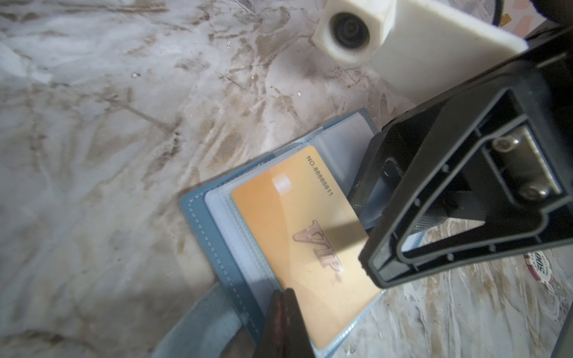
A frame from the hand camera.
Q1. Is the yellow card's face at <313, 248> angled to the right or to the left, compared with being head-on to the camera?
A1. Right

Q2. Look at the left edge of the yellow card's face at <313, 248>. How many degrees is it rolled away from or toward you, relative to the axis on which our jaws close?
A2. 12° toward

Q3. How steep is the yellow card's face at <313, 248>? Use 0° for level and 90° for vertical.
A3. 12°

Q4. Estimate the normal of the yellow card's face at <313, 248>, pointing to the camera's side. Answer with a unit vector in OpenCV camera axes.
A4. x=0.23, y=-0.24, z=-0.94

